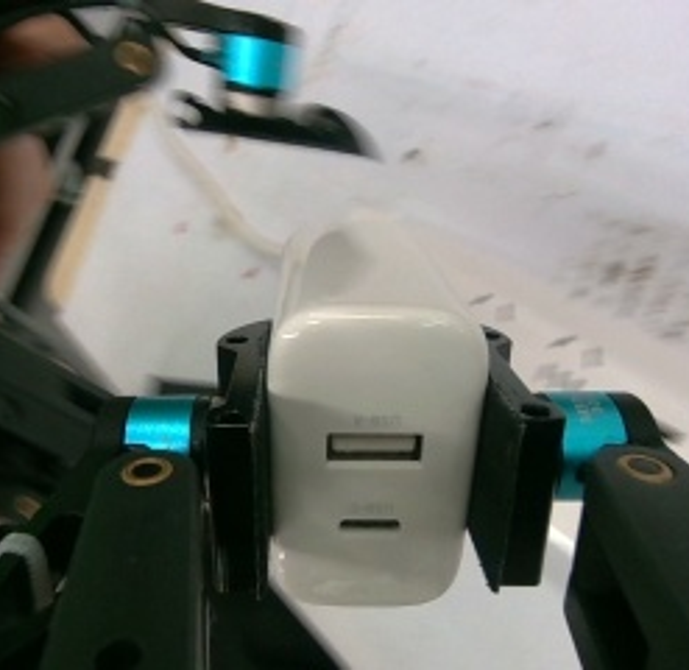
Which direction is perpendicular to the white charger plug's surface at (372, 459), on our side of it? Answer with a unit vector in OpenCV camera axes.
[0.05, 0.32, -0.95]
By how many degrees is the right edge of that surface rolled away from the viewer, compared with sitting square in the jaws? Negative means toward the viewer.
-2
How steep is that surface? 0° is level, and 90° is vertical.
48°
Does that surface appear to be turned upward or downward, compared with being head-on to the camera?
down
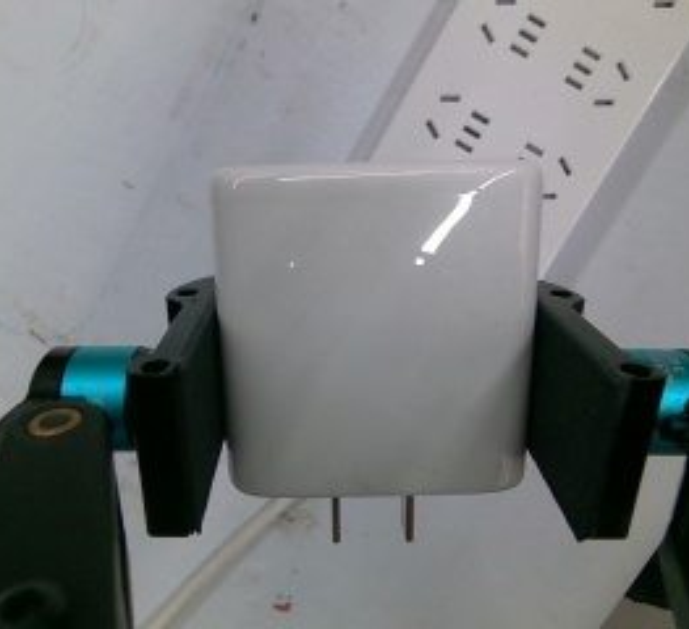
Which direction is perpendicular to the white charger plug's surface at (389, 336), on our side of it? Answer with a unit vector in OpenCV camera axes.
[0.03, 0.19, -0.98]
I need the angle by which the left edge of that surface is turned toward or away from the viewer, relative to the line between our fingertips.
away by 1°
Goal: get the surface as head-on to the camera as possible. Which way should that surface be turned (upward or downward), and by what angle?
turn it up by 13°
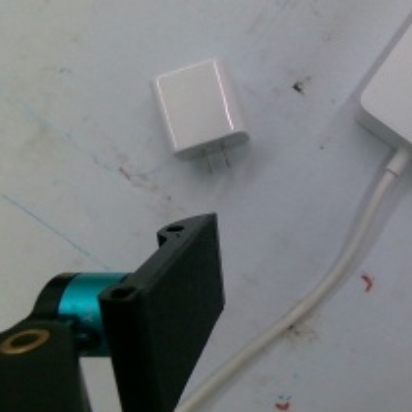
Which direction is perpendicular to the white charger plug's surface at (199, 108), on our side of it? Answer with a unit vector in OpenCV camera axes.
[-0.27, -0.14, -0.95]
